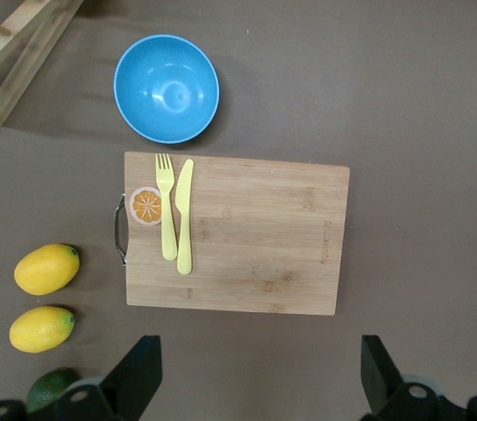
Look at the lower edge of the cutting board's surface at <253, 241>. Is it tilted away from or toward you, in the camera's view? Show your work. Normal (right, down, forward): (-0.08, 0.17, -0.98)
Result: away from me
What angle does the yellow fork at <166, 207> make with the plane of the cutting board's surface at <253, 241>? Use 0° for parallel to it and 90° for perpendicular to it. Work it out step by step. Ends: upper <163, 153>; lower <169, 260>
Axis, lower to upper (right, down, forward): (-0.02, -0.99, -0.16)
Other normal: (-0.08, 0.17, -0.98)
Result: 0 degrees
